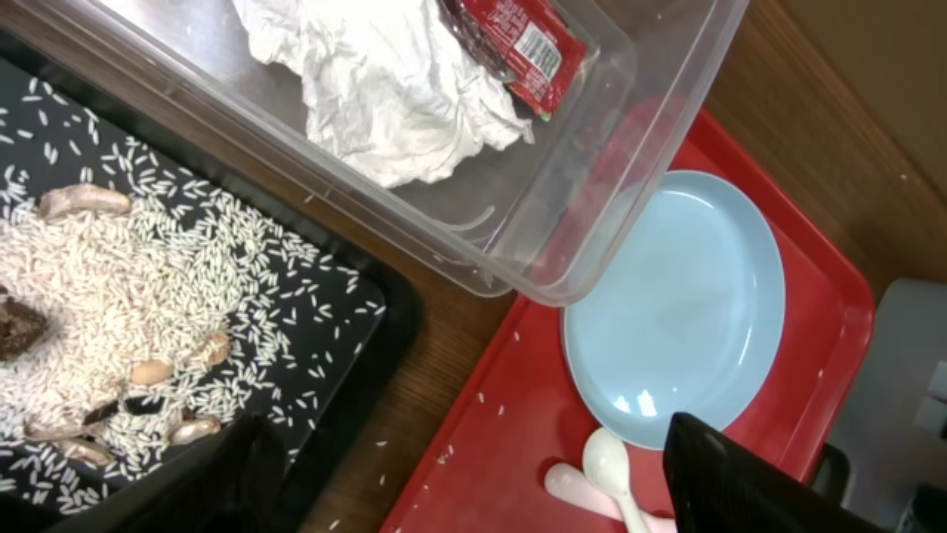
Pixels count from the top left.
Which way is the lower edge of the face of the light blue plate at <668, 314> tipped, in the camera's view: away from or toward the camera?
Away.

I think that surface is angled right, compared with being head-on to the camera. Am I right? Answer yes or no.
Yes.

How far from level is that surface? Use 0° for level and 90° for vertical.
1 degree.

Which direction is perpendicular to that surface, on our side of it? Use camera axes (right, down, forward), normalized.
[0.34, 0.07, -0.94]

